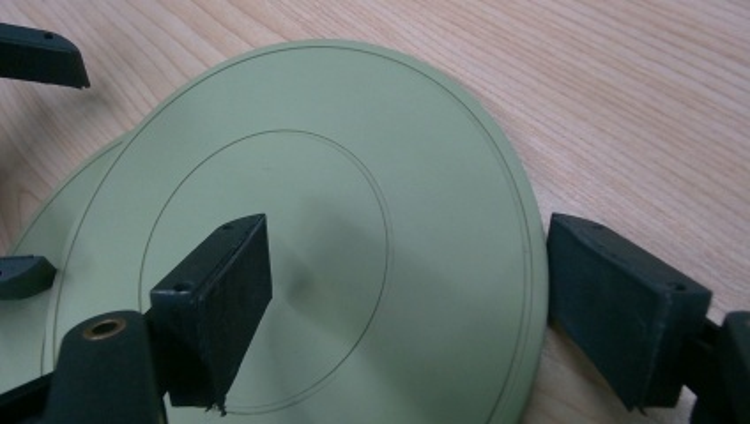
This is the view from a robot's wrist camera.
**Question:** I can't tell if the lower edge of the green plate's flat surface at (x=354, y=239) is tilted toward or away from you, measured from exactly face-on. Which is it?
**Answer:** Toward me

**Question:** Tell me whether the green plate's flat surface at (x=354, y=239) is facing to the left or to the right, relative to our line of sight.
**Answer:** To the left

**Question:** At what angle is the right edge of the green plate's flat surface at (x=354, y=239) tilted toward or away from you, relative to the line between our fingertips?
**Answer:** Toward me by 15°

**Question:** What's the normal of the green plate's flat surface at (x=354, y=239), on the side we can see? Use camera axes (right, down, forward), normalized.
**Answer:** (-0.25, -0.29, -0.92)

